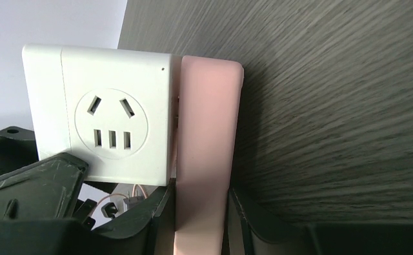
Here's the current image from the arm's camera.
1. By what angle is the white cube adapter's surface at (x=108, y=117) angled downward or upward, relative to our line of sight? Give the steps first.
Normal (right, down, forward): (0.01, 0.28, -0.96)
Result: Downward by 16°
